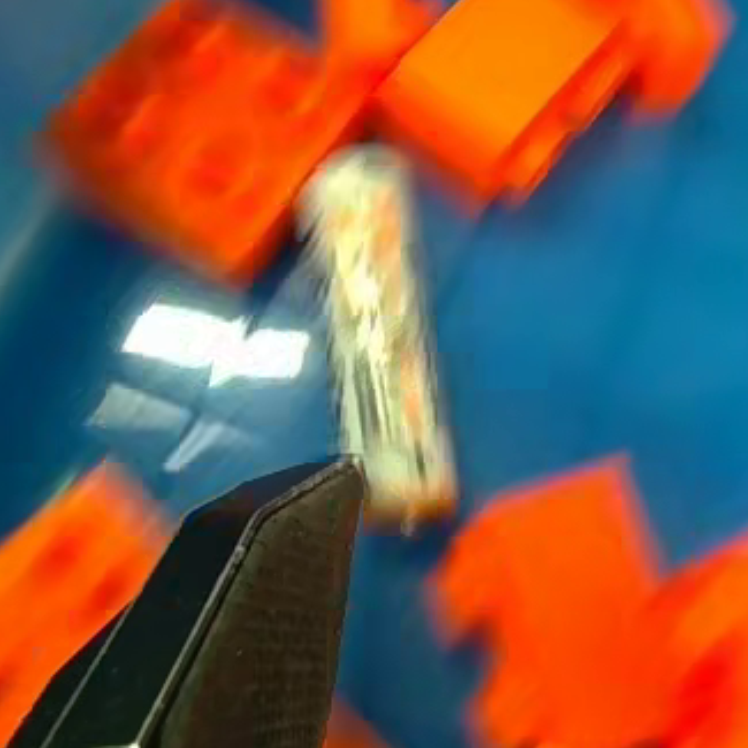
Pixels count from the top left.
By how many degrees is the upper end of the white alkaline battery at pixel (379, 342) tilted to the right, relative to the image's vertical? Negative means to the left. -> -11
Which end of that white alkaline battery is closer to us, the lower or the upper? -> lower
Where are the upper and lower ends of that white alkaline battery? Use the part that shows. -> (342, 149) and (416, 527)
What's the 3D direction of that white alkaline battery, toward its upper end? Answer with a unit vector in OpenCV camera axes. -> (-0.17, -0.93, 0.31)
